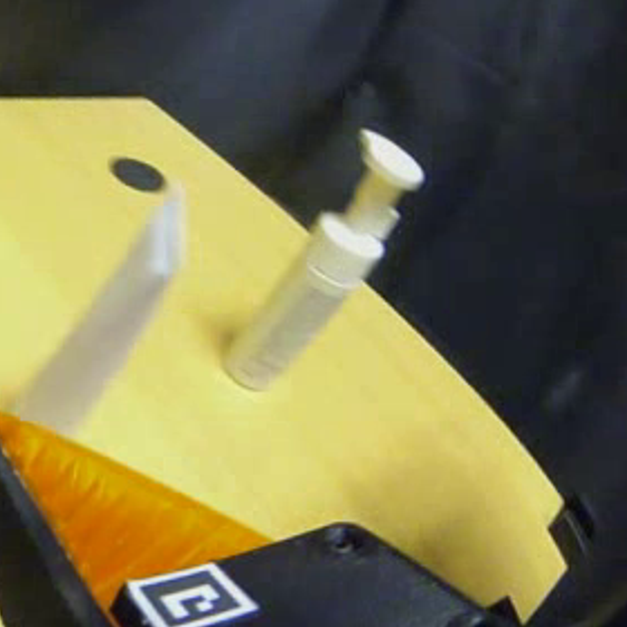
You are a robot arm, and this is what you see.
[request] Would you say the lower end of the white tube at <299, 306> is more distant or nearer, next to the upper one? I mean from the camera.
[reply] More distant
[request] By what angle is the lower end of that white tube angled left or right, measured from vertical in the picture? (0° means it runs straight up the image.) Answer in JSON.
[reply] {"direction": "left", "degrees": 38}
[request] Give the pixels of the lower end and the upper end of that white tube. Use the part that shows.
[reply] <235, 381> and <357, 227>
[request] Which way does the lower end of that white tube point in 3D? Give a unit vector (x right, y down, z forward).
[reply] x=-0.53, y=0.69, z=0.50
